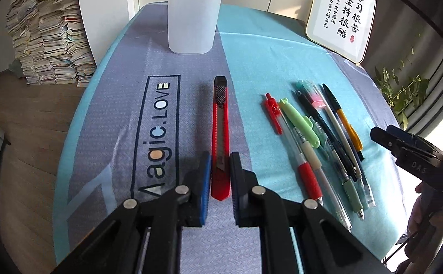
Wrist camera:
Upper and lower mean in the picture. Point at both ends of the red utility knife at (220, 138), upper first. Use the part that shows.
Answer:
(220, 76) and (220, 200)
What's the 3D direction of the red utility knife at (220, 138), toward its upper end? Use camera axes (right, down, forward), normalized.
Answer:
x=0.00, y=-0.82, z=0.58
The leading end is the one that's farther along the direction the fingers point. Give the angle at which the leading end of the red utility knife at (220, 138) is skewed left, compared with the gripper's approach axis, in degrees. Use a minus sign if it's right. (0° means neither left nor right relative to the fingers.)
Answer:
0
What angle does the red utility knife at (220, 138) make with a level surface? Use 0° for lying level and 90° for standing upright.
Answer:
7°
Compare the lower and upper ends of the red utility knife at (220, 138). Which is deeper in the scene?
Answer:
The upper end
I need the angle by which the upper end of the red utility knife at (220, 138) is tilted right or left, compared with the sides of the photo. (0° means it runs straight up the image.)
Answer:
0°
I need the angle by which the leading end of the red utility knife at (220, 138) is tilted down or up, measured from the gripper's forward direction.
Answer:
32° up
